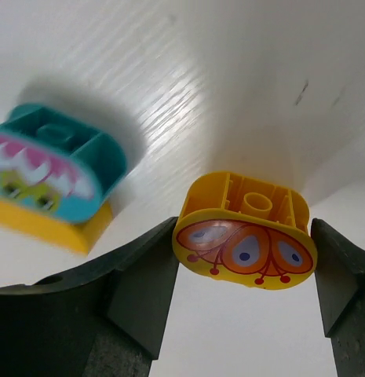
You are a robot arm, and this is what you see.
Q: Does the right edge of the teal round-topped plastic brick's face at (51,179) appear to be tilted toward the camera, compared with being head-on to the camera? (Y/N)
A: Y
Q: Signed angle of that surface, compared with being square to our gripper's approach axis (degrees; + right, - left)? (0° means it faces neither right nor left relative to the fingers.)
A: -1
